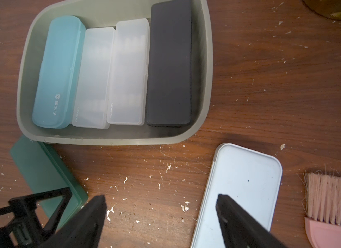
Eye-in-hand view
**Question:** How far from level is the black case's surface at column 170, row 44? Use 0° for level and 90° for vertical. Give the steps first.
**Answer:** Normal (right, down, forward): [-0.14, -0.08, -0.99]
Up: [-0.09, -0.16, -0.98]
Result: 5°.

